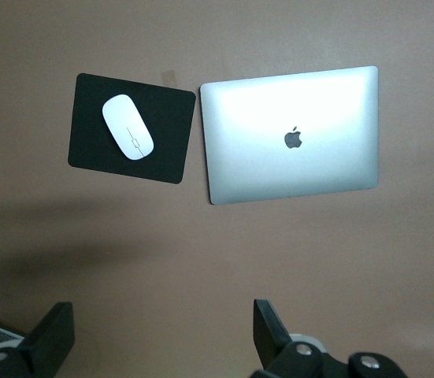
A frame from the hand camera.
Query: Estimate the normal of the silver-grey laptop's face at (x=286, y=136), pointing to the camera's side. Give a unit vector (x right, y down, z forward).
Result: x=0.11, y=0.17, z=-0.98
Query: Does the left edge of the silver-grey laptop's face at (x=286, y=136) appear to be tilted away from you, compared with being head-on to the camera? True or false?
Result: False
